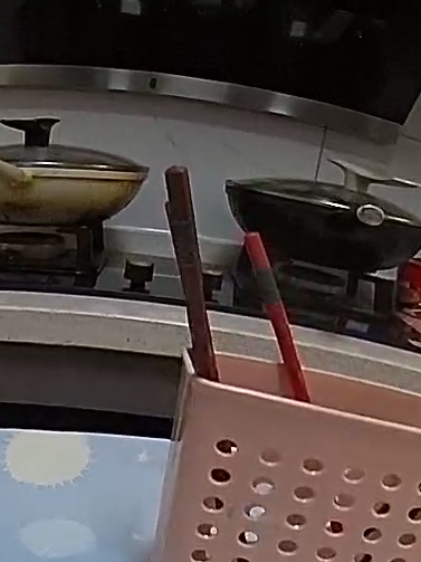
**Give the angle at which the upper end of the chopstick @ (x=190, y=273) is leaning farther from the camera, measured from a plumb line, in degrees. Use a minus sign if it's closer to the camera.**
-19

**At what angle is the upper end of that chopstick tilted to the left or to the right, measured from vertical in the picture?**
to the left by 9°

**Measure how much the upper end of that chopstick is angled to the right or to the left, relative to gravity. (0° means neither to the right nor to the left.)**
to the left by 17°

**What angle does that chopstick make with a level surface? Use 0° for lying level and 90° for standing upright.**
66°

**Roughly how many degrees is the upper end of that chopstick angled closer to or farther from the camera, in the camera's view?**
closer to the camera by 26°

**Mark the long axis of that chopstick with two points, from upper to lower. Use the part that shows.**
(x=172, y=166) and (x=207, y=382)

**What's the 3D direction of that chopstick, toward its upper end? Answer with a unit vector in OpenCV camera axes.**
x=-0.11, y=-0.89, z=-0.44

